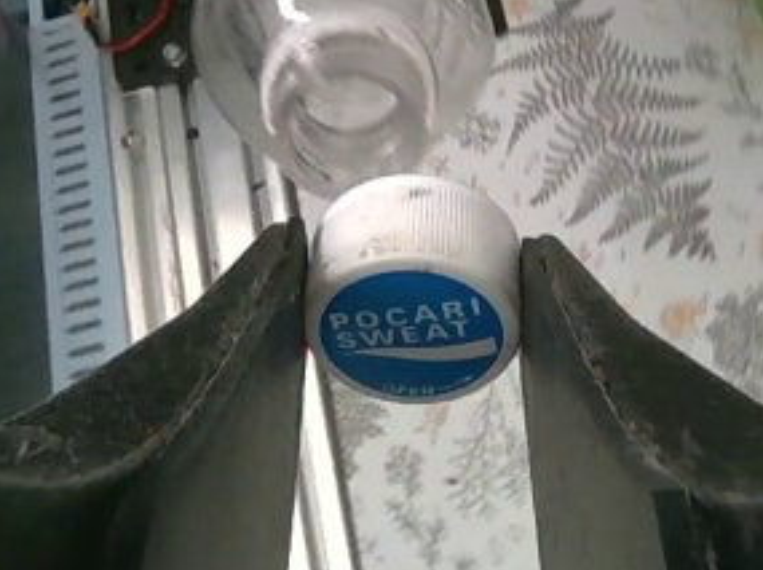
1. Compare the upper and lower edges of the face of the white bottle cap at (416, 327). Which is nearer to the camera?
Upper
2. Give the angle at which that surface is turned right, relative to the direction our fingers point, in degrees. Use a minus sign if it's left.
0
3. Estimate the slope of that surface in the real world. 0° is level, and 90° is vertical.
57 deg
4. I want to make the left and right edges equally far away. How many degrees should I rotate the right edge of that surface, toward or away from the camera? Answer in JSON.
{"turn": "away", "degrees": 2}
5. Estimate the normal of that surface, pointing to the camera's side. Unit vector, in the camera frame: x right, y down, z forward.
(-0.05, 0.66, -0.75)
